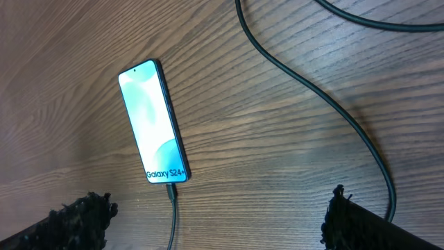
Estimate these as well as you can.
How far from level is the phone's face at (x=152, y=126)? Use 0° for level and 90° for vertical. 1 deg
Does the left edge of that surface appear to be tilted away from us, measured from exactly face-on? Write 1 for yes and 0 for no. 1
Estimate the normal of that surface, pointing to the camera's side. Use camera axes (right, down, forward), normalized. [-0.47, 0.21, -0.86]
